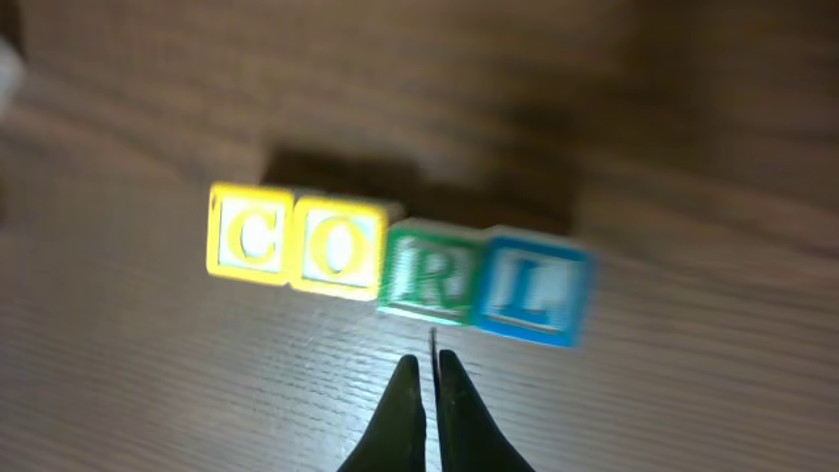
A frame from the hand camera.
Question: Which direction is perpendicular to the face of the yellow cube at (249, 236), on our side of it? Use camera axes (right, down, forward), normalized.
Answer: [-0.15, 0.12, -0.98]

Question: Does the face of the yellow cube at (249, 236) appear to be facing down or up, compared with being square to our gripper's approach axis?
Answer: up

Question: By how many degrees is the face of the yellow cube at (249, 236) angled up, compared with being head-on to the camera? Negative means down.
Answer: -8

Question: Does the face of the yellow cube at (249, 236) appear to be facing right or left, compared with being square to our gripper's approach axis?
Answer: left

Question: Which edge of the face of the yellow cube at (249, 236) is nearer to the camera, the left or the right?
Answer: right

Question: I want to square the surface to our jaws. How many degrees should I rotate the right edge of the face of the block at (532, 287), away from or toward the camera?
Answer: turn it away from the camera by 8 degrees

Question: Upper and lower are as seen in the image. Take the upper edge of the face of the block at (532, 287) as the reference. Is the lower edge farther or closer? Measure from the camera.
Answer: farther

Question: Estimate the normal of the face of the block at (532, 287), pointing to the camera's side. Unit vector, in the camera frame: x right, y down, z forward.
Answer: [-0.14, 0.07, -0.99]

